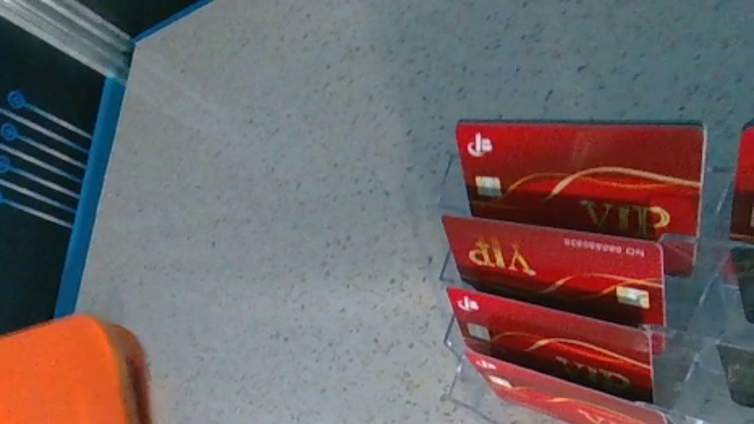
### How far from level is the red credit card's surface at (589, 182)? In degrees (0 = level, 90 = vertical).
53 degrees

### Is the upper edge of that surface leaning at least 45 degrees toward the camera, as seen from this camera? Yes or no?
No

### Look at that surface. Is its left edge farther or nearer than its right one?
Farther

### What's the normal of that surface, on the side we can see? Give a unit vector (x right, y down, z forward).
(-0.60, 0.52, -0.60)

